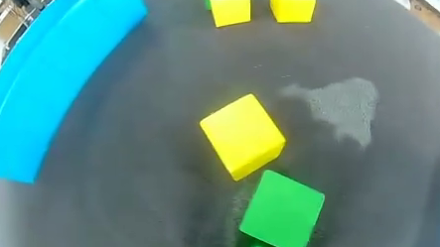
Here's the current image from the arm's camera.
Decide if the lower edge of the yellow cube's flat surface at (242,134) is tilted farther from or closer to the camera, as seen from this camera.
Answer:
closer to the camera
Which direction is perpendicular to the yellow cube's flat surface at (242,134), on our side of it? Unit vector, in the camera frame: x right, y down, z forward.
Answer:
(-0.11, -0.40, -0.91)
